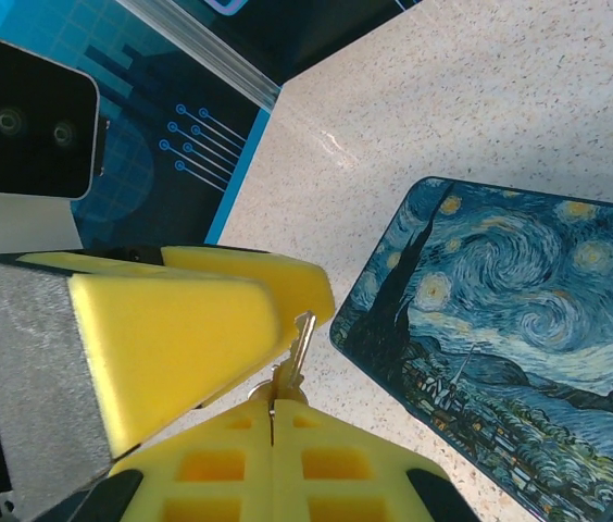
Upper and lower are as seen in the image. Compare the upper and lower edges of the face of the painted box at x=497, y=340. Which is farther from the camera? The upper edge.
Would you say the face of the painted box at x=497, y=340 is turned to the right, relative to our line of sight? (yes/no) No.
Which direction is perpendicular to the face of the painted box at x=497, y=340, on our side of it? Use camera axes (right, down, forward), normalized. [-0.72, -0.40, -0.56]
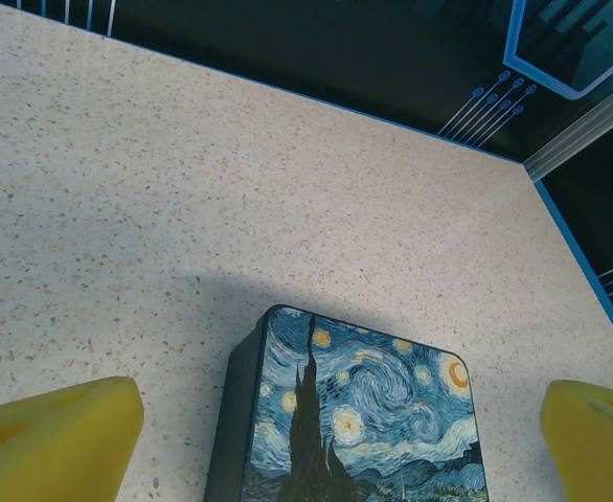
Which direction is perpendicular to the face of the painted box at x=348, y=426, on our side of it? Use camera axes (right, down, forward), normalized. [0.46, -0.49, -0.74]
